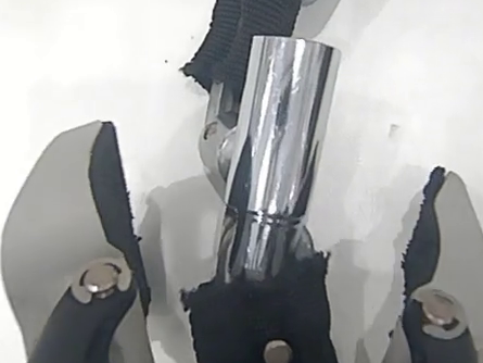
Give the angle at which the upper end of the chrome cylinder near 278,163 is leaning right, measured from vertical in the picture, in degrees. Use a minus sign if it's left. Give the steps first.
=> Ends: upper 300,39; lower 255,285
Result: 10
